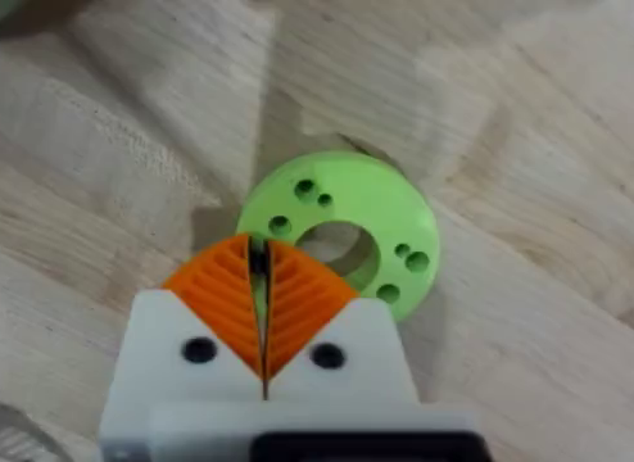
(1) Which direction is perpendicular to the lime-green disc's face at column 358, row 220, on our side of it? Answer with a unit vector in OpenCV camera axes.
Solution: (0.09, 0.39, -0.92)
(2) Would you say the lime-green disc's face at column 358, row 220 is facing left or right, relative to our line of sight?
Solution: Right.
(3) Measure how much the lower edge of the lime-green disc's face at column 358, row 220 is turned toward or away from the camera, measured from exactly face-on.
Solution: 22 deg away from the camera.
